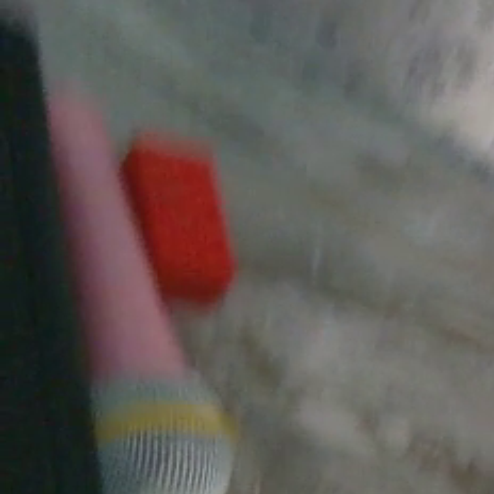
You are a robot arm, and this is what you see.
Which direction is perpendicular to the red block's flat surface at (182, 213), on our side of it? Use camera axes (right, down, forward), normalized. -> [0.39, -0.52, -0.76]
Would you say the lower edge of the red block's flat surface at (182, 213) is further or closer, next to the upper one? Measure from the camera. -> Closer
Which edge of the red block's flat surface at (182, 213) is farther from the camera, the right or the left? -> The right edge
